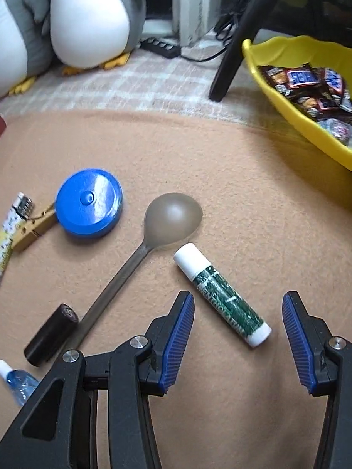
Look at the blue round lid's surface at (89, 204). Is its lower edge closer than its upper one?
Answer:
Yes.
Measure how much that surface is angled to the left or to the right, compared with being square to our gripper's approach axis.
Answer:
To the right by 23°.
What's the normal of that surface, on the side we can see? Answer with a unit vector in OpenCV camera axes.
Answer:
x=0.10, y=-0.30, z=-0.95
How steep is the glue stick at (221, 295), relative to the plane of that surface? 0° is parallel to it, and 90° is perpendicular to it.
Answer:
10°.
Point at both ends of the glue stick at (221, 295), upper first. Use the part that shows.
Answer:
(181, 247) and (263, 341)
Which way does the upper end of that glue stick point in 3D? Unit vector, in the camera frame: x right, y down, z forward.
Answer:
x=-0.59, y=-0.73, z=0.35
